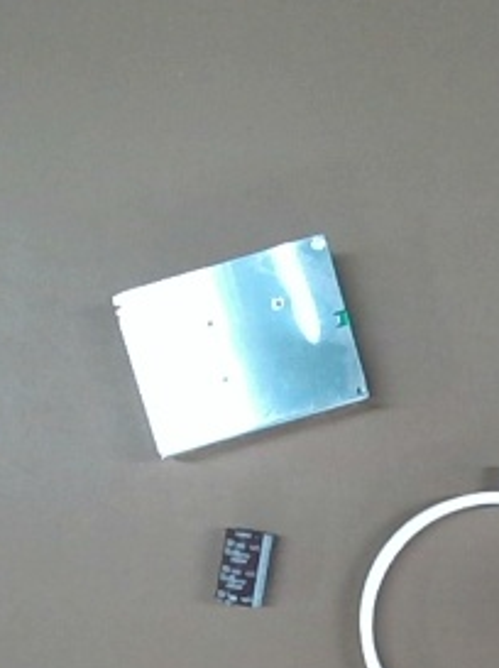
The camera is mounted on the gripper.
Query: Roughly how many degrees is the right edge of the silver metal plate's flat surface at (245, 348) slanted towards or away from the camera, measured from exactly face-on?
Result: Towards by 5 degrees.
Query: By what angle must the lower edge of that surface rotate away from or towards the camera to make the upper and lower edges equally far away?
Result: Turn it away from the camera by 7 degrees.
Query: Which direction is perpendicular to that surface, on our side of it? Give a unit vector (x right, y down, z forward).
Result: (-0.08, -0.13, -0.99)
